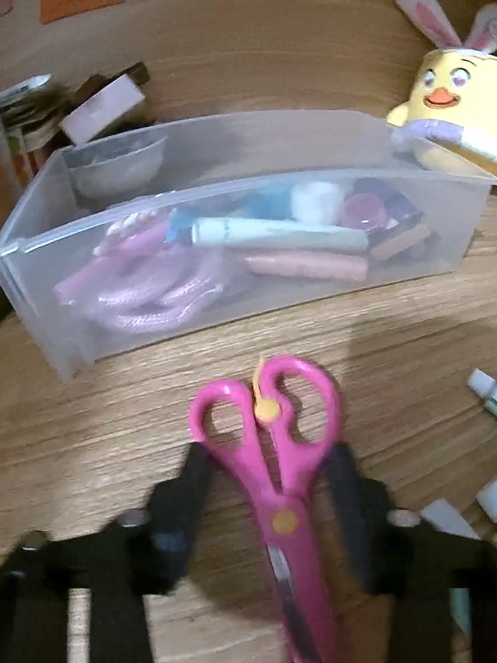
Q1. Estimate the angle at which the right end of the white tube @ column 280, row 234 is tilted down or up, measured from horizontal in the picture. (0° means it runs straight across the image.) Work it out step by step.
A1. Ends: right column 368, row 242; left column 191, row 231
Result: 4° down

